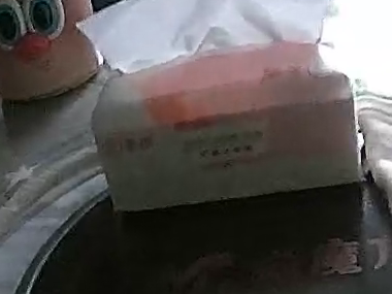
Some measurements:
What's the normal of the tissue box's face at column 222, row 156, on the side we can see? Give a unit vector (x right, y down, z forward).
(-0.06, 0.47, -0.88)
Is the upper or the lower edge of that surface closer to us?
Upper.
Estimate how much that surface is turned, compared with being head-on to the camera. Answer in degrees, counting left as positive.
2
